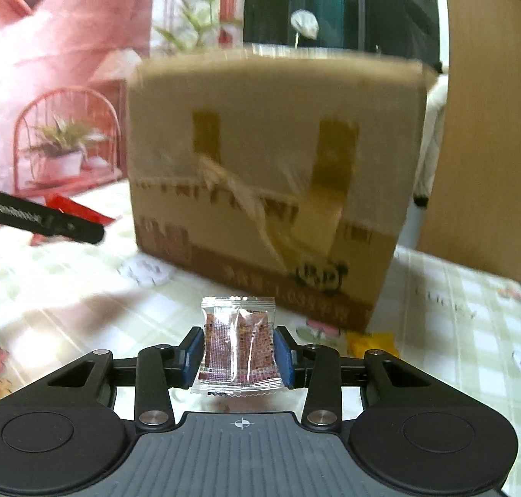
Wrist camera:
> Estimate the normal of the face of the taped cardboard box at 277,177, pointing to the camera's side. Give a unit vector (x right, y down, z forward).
x=-0.45, y=0.40, z=-0.80
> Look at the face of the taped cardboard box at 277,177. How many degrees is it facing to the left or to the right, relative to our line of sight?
24° left
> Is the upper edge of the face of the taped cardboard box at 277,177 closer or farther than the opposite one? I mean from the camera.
Closer
